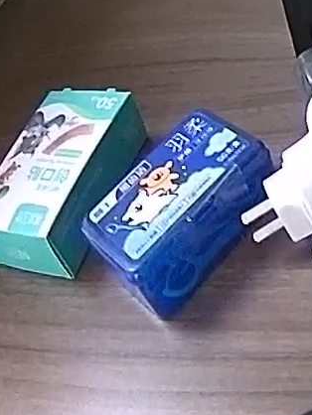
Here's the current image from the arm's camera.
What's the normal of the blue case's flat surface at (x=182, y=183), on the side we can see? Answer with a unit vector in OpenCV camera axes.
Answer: [-0.42, -0.66, -0.62]
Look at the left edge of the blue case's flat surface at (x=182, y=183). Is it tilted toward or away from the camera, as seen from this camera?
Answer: away
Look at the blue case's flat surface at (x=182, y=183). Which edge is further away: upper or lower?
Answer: upper
